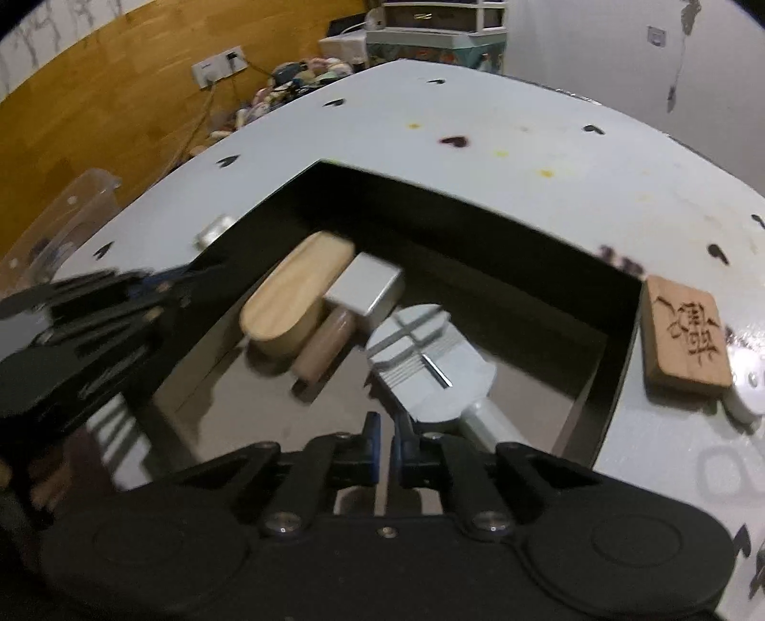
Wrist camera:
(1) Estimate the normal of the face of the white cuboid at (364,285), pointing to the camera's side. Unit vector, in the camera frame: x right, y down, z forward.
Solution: (-0.12, -0.58, -0.81)
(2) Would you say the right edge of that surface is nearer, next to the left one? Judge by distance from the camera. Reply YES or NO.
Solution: YES
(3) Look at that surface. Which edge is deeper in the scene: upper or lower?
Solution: upper
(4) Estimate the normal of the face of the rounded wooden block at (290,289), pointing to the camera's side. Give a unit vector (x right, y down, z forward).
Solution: (-0.09, -0.58, -0.81)
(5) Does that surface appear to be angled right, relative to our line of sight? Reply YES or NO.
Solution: NO
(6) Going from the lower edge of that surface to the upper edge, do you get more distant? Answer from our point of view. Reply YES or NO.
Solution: YES
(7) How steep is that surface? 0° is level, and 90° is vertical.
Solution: 1°
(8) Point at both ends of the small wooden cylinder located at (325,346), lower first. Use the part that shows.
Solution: (299,381) and (351,311)
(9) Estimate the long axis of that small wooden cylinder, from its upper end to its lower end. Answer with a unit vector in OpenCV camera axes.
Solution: (-0.52, 0.73, -0.43)
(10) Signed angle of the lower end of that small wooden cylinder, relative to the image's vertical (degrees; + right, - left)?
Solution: -37
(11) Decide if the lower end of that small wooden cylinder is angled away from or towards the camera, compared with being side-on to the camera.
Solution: towards
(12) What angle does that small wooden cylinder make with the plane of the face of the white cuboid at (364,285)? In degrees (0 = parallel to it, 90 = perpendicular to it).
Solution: 1°
